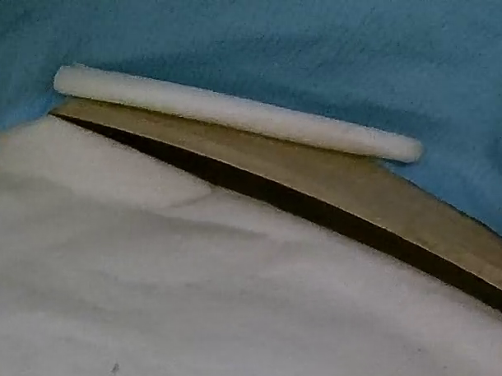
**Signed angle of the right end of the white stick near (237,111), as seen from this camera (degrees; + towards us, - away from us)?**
-2

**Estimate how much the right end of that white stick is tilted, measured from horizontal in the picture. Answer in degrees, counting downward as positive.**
12

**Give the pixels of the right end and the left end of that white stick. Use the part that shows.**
(417,163) and (53,84)

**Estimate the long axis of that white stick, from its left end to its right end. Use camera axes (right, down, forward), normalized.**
(0.96, 0.25, 0.09)

